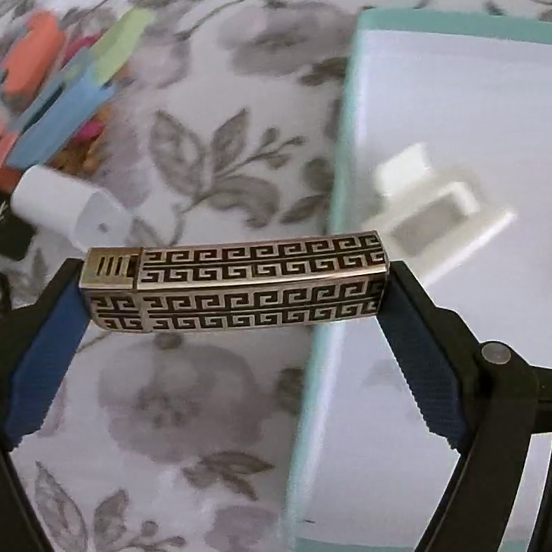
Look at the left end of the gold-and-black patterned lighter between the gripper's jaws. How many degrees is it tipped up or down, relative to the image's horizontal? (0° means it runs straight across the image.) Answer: 5° down
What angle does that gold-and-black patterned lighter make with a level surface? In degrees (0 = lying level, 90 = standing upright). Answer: 13°
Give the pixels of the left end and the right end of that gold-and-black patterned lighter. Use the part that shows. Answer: (80, 297) and (388, 267)
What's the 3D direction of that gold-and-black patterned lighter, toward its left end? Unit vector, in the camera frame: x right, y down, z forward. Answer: x=-0.99, y=0.11, z=-0.11
